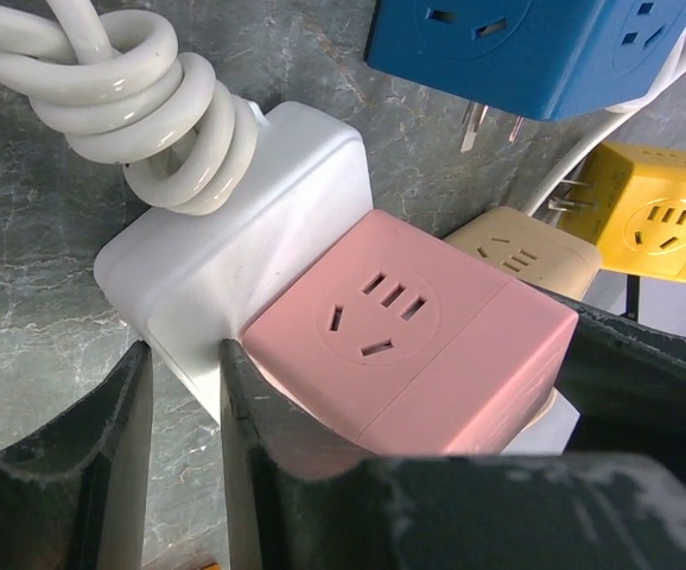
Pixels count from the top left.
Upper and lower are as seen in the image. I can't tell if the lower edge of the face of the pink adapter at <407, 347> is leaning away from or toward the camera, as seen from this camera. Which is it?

toward the camera

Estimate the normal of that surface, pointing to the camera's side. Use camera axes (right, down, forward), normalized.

(0.06, -0.48, -0.88)

